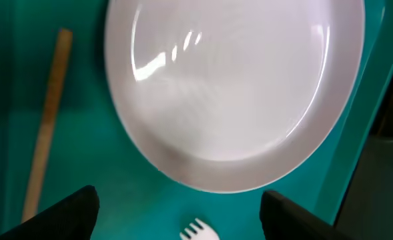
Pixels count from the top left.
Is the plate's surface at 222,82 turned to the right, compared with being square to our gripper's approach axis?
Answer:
yep
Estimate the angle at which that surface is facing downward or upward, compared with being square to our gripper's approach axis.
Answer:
up by 12°
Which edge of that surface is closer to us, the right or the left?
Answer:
left
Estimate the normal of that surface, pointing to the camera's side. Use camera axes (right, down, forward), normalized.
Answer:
(0.40, 0.23, -0.89)
